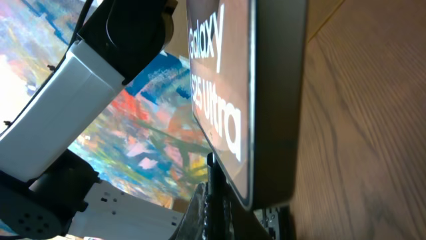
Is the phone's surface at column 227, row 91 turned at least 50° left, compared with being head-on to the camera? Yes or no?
yes
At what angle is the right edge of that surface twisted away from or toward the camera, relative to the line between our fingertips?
77° toward
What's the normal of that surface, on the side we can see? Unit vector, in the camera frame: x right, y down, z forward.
(-0.97, 0.08, -0.21)
